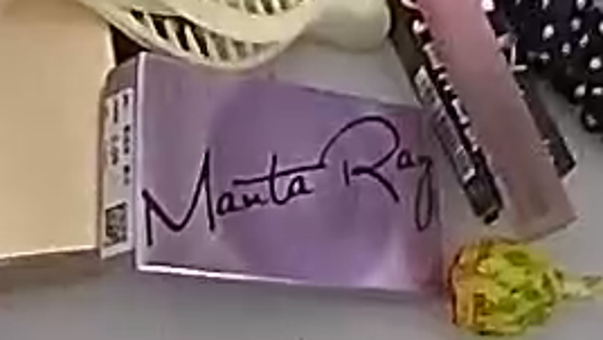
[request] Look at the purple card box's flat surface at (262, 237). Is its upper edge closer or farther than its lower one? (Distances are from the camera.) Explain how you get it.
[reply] Normal (right, down, forward): x=0.58, y=-0.21, z=-0.78
Result: Farther.
